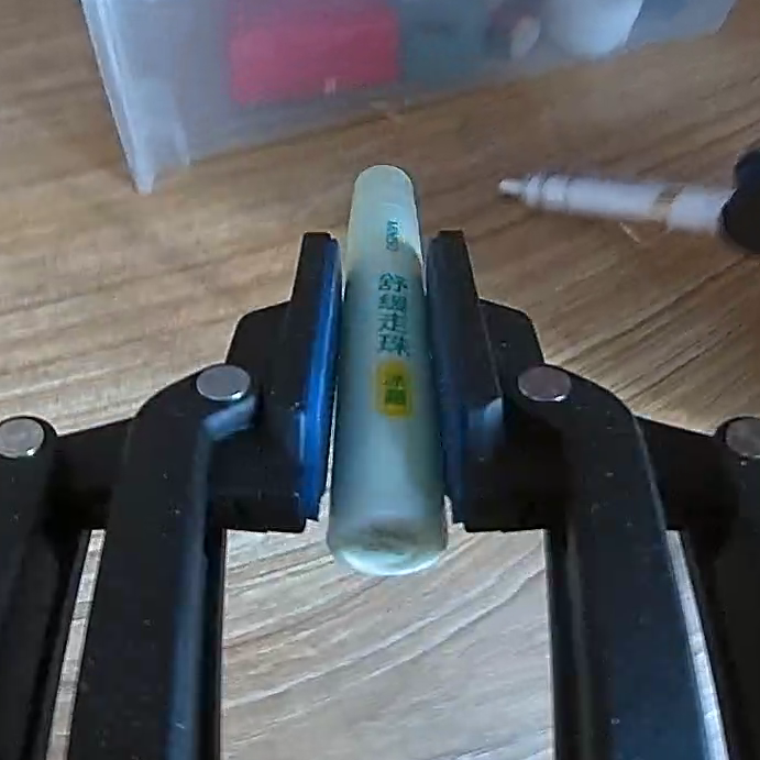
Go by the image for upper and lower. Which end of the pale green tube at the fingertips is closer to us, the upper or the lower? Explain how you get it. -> Ends: lower <386, 574>; upper <381, 166>
Axis, upper to lower (right, down, forward): (0.00, 0.76, -0.65)
Result: Lower.
